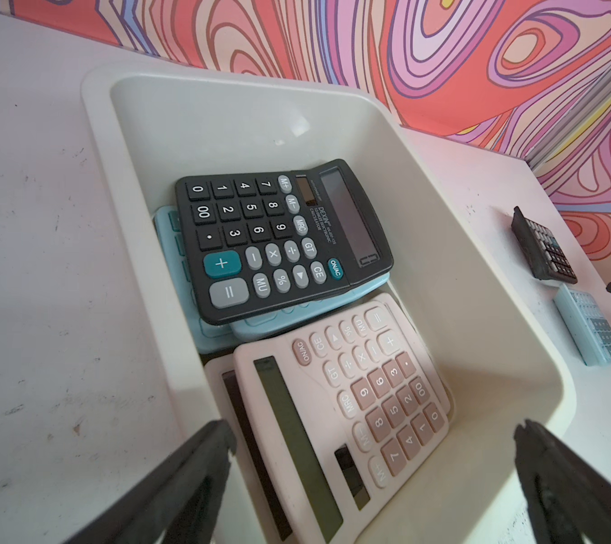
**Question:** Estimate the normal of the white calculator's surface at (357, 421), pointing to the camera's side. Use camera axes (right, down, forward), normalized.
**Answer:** [0.41, -0.52, -0.75]

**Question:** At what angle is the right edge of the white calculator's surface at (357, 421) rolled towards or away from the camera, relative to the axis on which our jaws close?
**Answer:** 34° away

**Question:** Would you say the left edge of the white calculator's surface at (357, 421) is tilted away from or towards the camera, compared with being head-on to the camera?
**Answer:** Towards

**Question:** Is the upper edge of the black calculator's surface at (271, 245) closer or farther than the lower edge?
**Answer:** Farther

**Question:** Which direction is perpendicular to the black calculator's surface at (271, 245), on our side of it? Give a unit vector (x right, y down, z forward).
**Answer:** [0.19, -0.49, -0.85]

